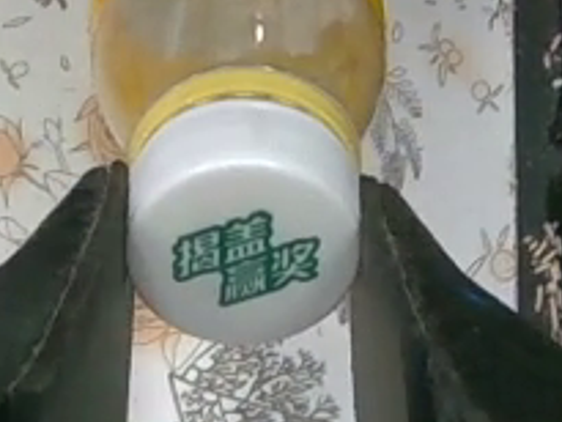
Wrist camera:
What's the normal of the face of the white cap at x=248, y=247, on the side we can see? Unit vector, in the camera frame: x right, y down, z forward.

(0.06, 0.50, -0.86)

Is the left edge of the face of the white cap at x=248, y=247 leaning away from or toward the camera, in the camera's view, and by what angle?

Toward by 2 deg.

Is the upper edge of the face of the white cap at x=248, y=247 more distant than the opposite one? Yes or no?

No.

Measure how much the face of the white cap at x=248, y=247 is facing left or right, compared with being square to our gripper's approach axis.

Right by 3 deg.

